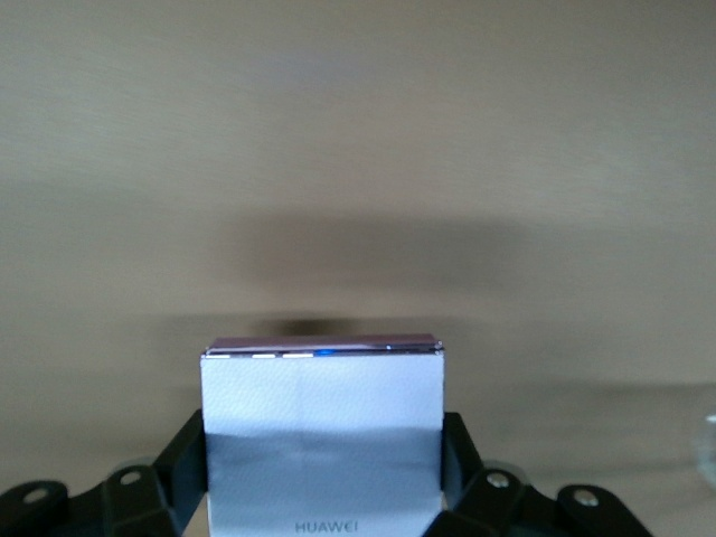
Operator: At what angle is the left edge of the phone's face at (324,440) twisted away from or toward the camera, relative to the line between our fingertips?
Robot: 1 deg toward
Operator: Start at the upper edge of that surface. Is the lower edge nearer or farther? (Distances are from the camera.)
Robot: farther
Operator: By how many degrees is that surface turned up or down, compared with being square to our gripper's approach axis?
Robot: 1 deg up
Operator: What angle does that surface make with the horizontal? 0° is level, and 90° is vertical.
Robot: 7 deg
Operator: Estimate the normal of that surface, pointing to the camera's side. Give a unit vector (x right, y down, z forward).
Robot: (0.03, 0.10, -1.00)
